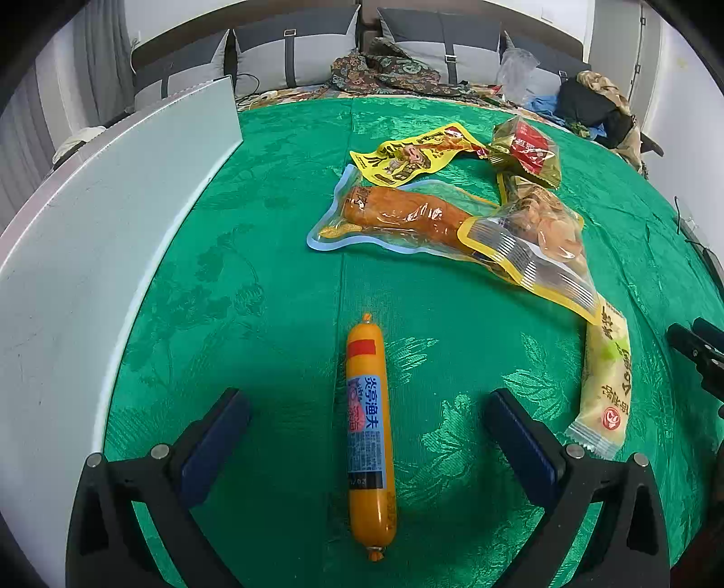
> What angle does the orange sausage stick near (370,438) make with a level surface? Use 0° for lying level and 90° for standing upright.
1 degree
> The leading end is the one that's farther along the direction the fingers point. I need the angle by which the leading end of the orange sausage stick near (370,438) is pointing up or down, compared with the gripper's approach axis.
41 degrees up
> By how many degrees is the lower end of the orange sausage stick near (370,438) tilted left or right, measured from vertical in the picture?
3 degrees right
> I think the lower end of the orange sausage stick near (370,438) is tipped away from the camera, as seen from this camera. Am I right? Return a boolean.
false
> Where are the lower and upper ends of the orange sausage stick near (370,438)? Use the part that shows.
(376,561) and (364,313)
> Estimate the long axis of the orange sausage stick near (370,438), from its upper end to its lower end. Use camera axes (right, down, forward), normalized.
(0.04, 0.80, -0.60)
